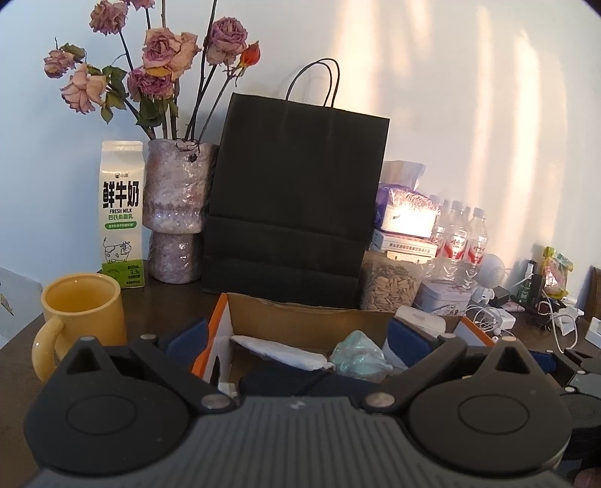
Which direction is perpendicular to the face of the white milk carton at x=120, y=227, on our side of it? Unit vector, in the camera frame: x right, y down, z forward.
x=0.64, y=0.29, z=-0.71
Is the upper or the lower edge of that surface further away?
the lower edge
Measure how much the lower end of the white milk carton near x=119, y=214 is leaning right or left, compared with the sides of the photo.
0°
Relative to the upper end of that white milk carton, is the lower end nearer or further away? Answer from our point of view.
further away
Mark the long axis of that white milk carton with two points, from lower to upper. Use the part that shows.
x=124, y=288 and x=123, y=140
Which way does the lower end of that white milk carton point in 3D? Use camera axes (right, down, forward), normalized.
x=-0.12, y=0.96, z=0.25
